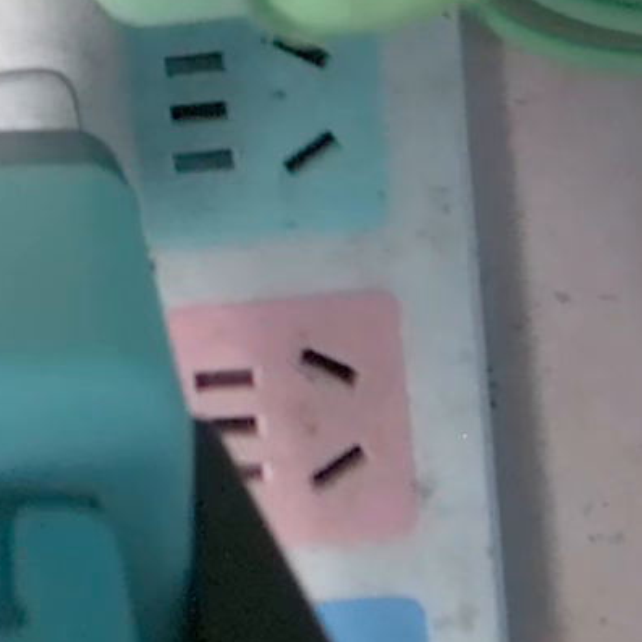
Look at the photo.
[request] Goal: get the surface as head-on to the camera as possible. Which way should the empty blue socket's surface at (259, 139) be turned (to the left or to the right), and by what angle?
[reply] turn it left by 14 deg
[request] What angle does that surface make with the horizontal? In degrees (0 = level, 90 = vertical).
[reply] 3 deg
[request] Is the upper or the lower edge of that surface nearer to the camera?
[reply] upper
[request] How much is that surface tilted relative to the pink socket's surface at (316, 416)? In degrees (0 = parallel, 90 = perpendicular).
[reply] 2 deg
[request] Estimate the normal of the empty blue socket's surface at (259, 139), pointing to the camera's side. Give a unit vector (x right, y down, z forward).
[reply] [0.26, 0.46, -0.85]
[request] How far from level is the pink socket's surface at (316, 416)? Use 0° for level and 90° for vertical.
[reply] 4 deg
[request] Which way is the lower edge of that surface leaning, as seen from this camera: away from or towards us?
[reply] away
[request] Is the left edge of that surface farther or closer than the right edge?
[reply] closer
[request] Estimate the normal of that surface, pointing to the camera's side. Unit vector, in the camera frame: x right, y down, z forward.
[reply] [0.28, 0.45, -0.85]
